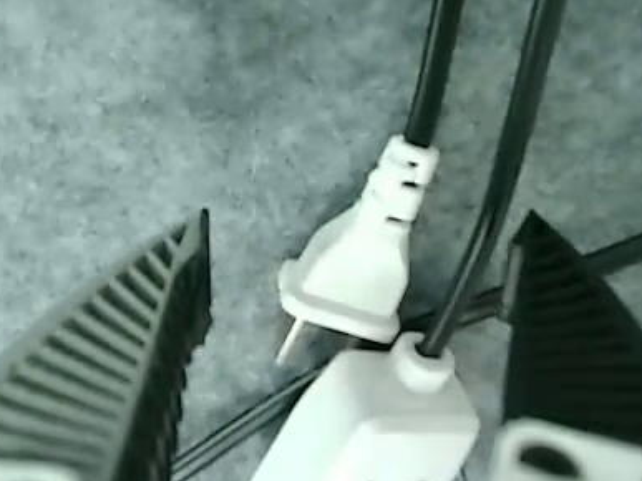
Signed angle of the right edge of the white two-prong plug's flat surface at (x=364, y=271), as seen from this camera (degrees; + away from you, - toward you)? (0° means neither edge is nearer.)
4

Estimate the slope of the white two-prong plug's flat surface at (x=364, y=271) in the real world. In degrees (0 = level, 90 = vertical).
4 deg.

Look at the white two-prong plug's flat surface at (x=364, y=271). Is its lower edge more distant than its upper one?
Yes.

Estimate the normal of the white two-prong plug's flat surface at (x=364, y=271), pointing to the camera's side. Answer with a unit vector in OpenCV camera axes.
[0.01, 0.47, -0.88]

